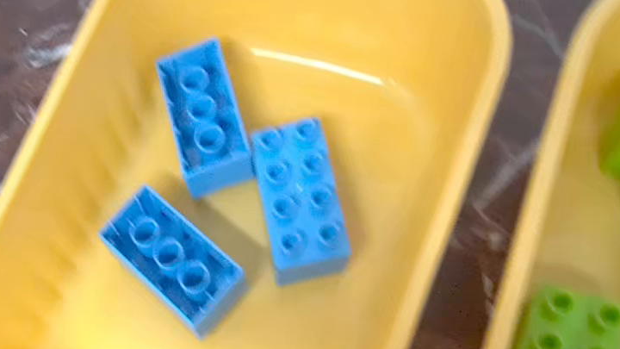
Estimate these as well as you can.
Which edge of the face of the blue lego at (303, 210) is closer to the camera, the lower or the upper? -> lower
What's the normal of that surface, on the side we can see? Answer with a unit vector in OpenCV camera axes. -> (0.00, -0.51, -0.86)
